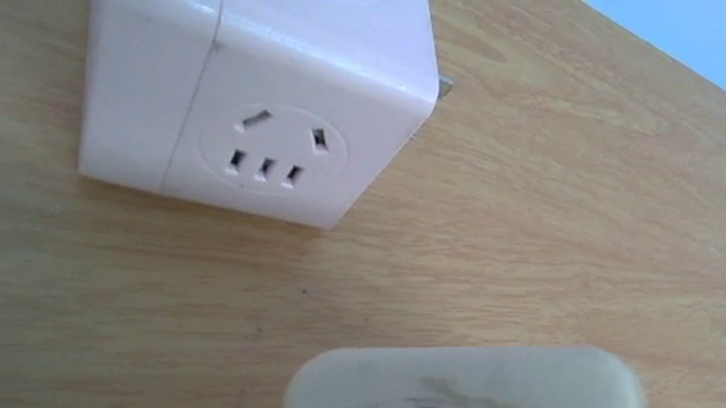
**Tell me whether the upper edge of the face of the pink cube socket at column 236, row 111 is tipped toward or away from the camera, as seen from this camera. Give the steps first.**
Normal (right, down, forward): [0.05, 0.84, -0.54]
Result: Toward the camera

